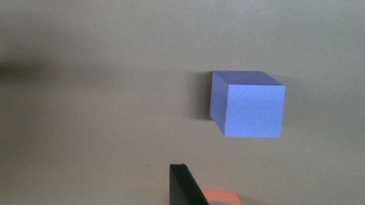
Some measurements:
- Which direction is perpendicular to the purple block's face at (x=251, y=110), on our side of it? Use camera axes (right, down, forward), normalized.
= (0.18, 0.34, -0.92)
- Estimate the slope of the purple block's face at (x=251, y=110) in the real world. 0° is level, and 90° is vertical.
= 1°
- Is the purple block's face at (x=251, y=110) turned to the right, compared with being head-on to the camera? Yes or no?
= yes
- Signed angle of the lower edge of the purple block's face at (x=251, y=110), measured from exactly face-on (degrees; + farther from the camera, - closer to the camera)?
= 22
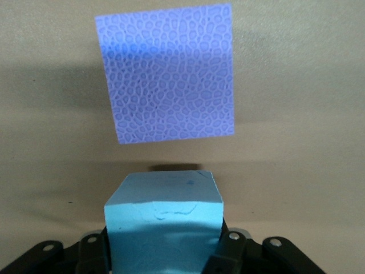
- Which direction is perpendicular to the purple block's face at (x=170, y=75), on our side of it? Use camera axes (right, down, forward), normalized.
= (-0.02, 0.32, -0.95)
